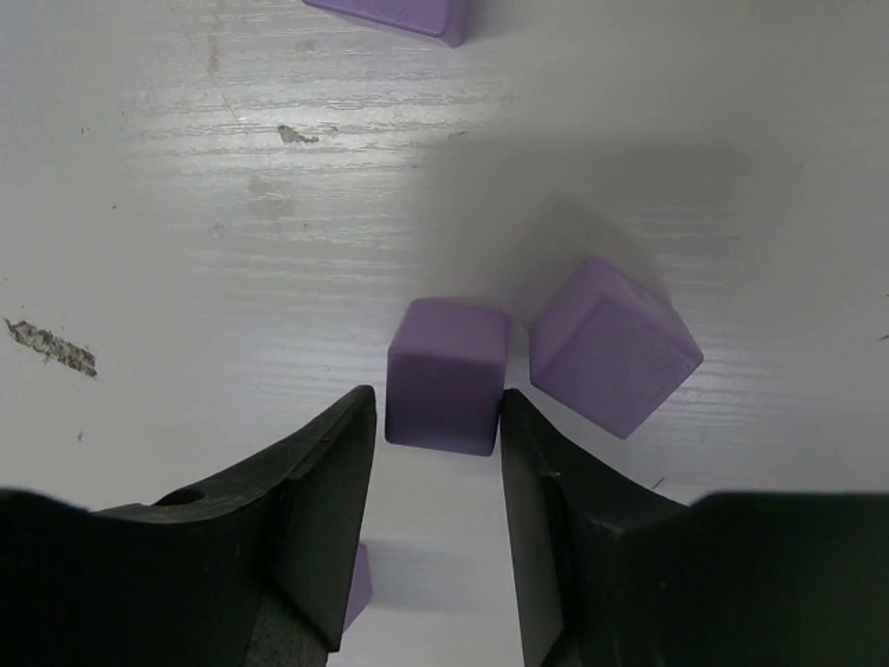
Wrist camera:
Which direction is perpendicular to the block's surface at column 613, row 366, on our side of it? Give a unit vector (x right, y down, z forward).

(-0.16, 0.40, -0.90)

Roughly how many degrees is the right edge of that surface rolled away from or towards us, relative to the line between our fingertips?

Towards by 7 degrees.

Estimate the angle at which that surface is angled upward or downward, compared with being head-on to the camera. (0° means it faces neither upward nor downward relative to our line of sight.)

Down by 27 degrees.

